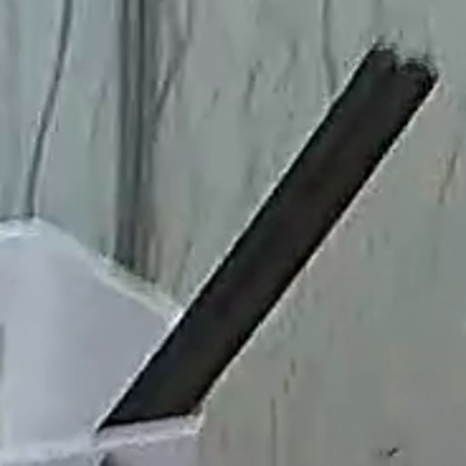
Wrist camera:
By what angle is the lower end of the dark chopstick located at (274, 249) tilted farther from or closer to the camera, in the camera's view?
7° farther from the camera

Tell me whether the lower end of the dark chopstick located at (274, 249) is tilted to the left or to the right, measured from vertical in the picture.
To the left

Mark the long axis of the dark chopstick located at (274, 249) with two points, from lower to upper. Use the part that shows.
(127, 443) and (414, 52)

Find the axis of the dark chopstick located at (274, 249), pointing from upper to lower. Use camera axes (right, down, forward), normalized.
[-0.60, 0.79, 0.12]

